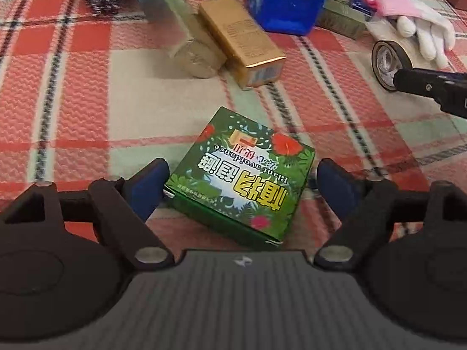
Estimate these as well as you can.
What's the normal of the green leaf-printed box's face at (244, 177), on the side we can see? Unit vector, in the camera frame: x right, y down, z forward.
(0.17, -0.46, -0.87)
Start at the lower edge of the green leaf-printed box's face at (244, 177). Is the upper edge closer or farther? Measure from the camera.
farther
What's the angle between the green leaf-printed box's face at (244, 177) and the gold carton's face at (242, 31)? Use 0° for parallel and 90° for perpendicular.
3°
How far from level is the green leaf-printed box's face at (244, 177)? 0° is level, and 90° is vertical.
1°
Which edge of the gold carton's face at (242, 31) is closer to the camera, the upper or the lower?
the lower edge
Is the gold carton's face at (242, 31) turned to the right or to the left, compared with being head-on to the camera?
to the right
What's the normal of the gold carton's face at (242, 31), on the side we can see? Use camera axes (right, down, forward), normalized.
(0.14, -0.43, -0.89)
